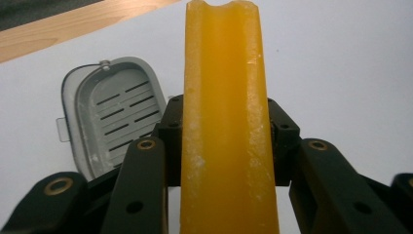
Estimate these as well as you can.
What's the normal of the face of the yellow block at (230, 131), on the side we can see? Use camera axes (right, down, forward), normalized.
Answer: x=-0.01, y=-0.28, z=-0.96
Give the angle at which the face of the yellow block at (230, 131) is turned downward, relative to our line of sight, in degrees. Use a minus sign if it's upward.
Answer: -13
